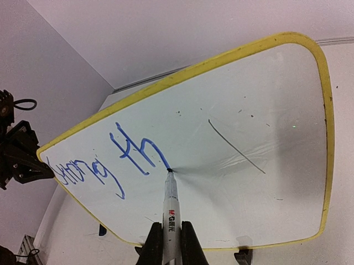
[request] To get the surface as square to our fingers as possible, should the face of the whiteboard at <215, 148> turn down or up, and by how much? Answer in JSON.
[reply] {"turn": "up", "degrees": 9}
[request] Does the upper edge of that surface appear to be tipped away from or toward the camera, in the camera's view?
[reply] Toward.
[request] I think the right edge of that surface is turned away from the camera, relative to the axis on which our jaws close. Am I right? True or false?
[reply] False.
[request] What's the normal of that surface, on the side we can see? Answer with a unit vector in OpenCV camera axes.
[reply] [-0.25, 0.56, -0.79]
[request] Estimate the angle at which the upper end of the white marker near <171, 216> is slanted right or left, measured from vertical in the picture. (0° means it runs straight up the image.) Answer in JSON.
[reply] {"direction": "left", "degrees": 1}
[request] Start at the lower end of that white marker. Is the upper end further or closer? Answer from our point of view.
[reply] Further.
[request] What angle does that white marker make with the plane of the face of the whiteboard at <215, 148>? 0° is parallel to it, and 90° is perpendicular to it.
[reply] 66 deg.
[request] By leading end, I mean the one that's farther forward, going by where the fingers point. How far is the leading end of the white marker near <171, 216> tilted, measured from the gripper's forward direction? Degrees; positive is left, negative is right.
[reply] 1
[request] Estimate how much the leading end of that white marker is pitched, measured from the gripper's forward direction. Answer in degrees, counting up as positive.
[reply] -8
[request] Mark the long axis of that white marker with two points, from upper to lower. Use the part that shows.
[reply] <171, 168> and <172, 264>
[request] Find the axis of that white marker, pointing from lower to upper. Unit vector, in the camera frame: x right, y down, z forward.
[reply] [-0.03, -0.31, 0.95]
